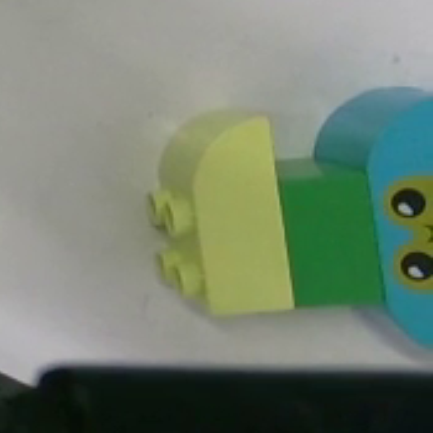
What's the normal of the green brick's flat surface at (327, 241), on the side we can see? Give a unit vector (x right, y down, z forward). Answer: [0.26, 0.16, -0.95]
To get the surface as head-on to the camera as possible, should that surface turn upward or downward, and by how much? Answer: Turn it 11 degrees up.
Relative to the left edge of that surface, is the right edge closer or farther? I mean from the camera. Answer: Farther.
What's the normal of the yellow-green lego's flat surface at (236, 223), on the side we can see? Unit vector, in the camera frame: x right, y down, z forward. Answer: [0.27, 0.15, -0.95]
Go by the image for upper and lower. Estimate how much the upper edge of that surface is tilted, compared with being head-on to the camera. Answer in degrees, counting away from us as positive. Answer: -9
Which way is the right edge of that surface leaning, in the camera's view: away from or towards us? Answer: Away.
